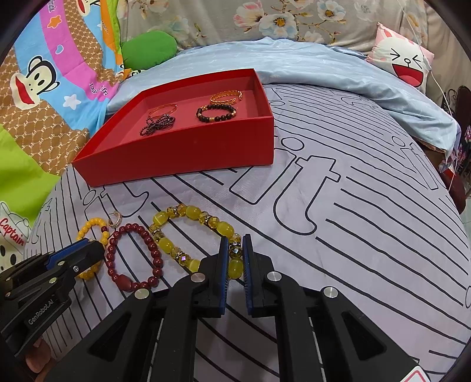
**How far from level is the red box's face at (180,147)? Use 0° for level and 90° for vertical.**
88 deg.

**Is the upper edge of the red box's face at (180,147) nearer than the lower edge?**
Yes.

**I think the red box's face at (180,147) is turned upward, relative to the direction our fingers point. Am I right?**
No.

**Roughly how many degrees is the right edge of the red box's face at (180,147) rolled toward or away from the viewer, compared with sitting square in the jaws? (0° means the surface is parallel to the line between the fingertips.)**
0 deg.

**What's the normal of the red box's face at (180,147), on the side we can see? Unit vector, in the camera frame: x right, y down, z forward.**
[-0.01, 0.78, -0.62]

